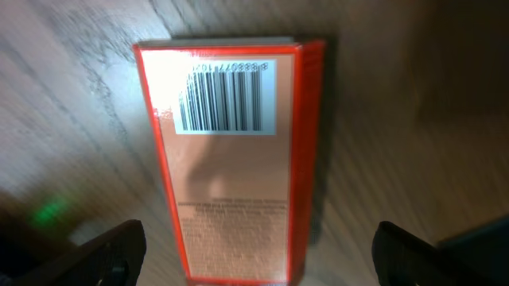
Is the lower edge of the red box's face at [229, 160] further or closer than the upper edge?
further
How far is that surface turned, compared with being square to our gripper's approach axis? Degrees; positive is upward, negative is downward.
0
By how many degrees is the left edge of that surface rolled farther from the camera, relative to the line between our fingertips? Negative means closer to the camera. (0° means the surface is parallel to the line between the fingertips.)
4
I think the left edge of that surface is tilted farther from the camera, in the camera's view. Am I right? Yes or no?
yes
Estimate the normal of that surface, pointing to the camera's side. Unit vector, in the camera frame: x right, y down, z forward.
[-0.09, 0.44, -0.89]
